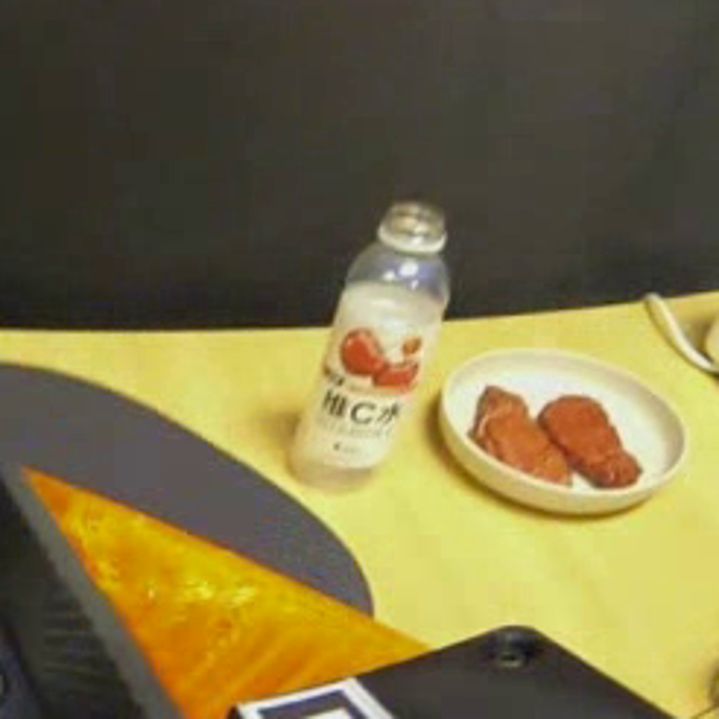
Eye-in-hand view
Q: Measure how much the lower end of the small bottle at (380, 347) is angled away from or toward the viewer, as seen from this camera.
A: away by 25 degrees
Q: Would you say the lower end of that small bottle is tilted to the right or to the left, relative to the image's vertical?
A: left
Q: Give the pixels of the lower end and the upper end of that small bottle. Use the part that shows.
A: (330, 489) and (416, 201)
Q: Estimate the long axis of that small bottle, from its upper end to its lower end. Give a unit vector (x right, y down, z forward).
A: x=-0.21, y=0.88, z=0.43
